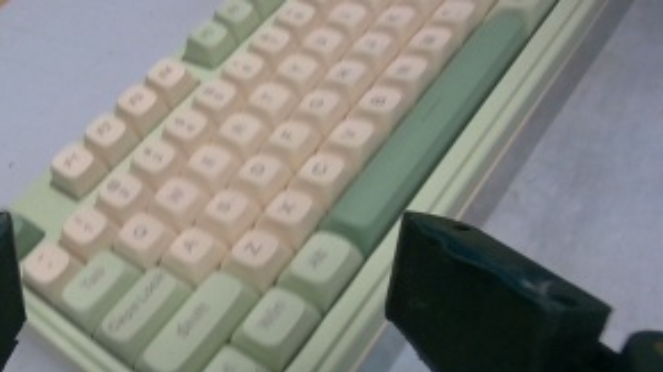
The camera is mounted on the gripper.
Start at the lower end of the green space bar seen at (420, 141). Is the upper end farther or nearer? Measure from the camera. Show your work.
Ends: upper (515, 14); lower (343, 242)
Axis, lower to upper (right, down, forward): [0.50, -0.65, 0.57]
Result: farther
